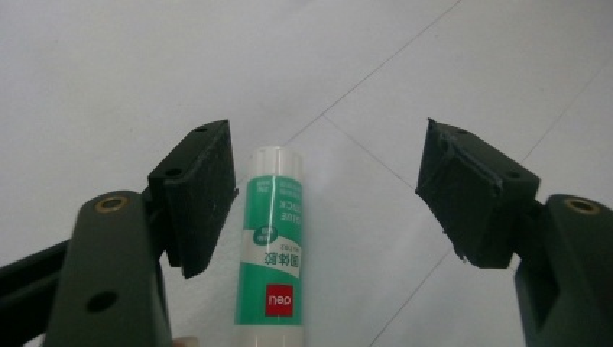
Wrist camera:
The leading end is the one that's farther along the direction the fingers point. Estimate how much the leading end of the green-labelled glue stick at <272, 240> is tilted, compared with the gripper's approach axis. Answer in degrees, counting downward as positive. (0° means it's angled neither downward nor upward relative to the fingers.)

-46

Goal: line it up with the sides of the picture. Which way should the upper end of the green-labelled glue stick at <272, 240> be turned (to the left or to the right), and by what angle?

turn it 3° to the left

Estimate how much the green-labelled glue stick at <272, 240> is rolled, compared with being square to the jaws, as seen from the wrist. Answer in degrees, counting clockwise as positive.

0

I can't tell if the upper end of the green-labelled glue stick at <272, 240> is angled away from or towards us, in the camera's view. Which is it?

away from us

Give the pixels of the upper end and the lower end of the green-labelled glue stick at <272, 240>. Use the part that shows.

<276, 146> and <267, 346>

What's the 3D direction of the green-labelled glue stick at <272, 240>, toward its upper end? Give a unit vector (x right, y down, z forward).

x=0.00, y=-0.90, z=0.44

